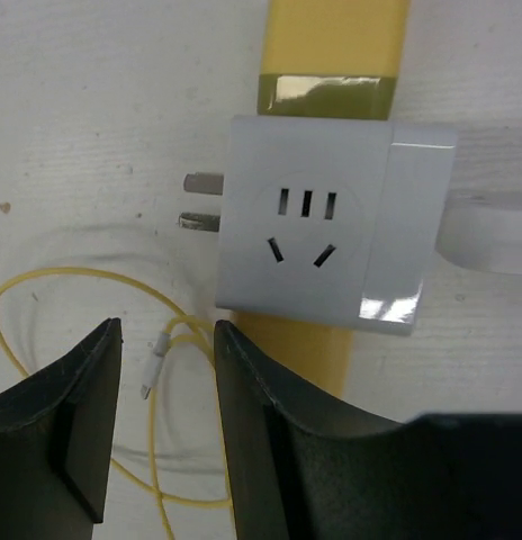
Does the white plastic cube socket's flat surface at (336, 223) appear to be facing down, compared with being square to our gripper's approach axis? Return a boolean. false
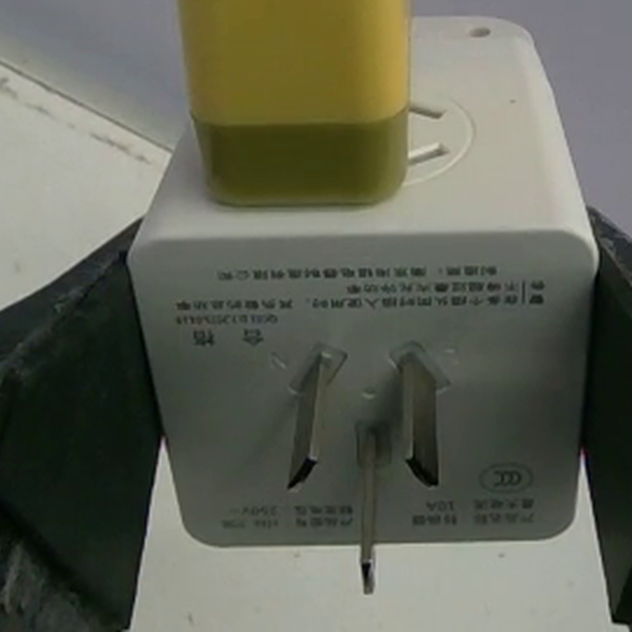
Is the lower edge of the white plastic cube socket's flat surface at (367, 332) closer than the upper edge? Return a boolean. false
